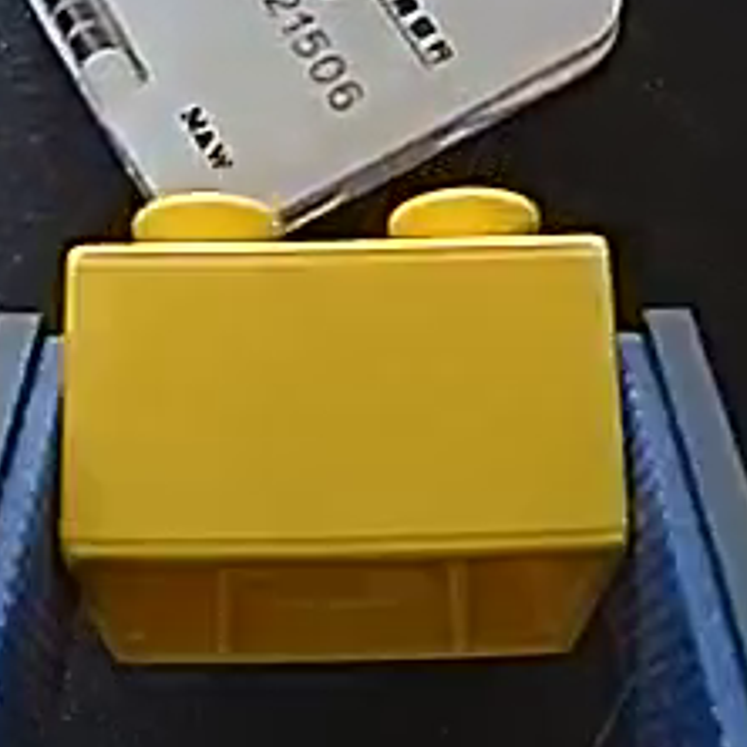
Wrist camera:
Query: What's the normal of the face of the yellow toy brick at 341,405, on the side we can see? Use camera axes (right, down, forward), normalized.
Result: [-0.02, -0.28, -0.96]
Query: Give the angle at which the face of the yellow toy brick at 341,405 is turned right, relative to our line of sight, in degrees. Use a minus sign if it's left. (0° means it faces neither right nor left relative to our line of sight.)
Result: -2
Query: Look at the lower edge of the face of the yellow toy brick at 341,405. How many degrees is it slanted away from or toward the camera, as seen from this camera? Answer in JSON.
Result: {"direction": "toward", "degrees": 16}
